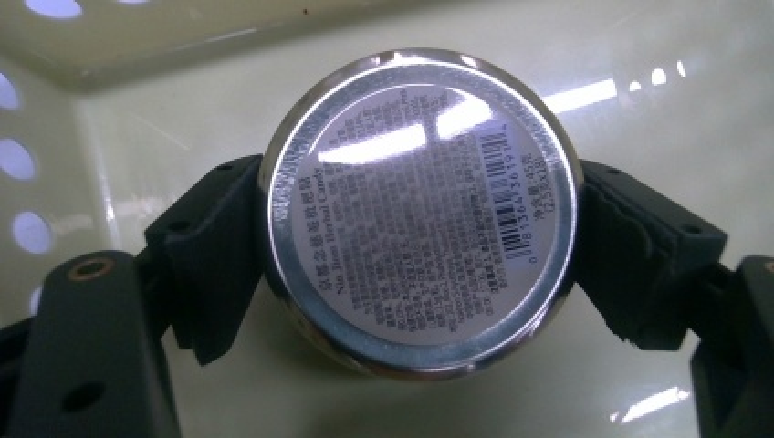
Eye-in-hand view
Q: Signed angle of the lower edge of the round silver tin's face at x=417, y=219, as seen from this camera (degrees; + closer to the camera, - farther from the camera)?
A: 1
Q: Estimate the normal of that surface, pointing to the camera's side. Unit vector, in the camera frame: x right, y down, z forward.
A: (0.06, -0.02, -1.00)
